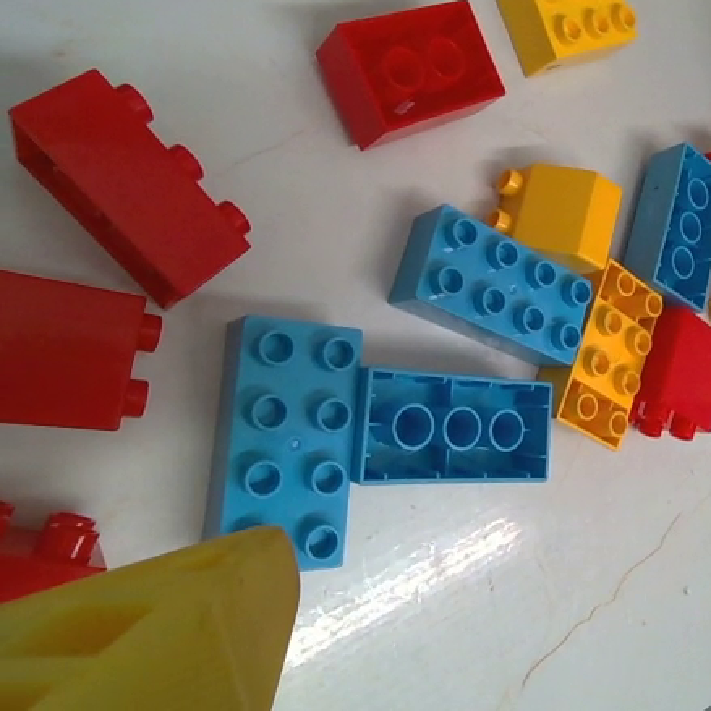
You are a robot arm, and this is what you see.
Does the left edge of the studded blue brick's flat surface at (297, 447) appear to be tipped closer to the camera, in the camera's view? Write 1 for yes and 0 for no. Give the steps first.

Normal (right, down, forward): (0.33, -0.05, -0.94)
Result: 1

